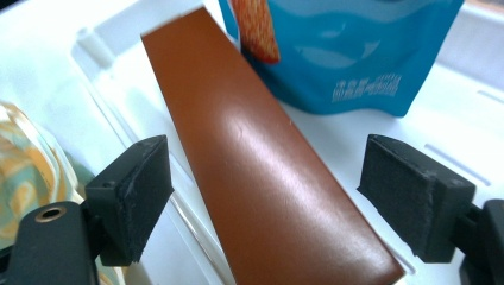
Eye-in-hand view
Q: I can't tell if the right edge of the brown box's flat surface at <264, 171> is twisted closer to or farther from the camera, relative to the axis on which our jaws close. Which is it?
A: Closer
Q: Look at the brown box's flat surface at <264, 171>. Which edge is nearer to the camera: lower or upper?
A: Lower
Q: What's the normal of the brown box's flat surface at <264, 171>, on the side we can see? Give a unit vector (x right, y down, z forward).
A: (-0.20, -0.49, -0.85)
